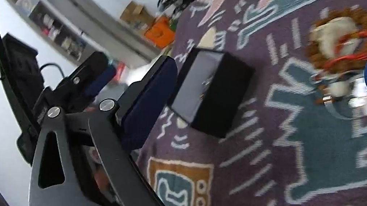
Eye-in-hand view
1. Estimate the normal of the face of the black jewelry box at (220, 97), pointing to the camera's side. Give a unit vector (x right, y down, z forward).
[0.41, 0.27, -0.87]
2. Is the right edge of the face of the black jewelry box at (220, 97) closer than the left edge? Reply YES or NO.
NO
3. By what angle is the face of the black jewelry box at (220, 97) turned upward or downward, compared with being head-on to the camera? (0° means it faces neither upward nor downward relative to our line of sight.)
Down by 16 degrees.
